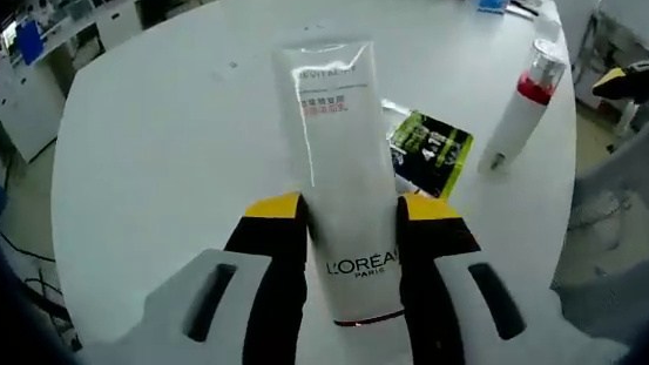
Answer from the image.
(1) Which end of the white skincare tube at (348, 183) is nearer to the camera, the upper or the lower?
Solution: upper
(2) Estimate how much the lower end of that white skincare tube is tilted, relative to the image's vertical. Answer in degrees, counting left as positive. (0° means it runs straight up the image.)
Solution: -8
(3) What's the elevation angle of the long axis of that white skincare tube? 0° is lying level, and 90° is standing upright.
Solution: 42 deg
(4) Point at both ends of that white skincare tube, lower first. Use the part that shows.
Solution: (368, 323) and (329, 40)
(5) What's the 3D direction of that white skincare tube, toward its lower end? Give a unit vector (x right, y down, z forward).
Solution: (0.13, 0.97, 0.19)
